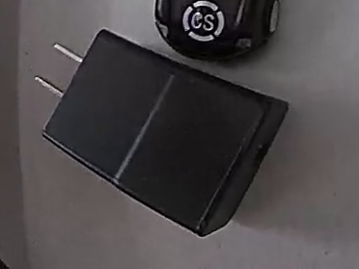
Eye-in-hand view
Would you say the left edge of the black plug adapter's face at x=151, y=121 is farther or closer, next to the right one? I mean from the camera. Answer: Farther
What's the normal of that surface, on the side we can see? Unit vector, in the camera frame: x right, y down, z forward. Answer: (-0.35, 0.00, -0.94)
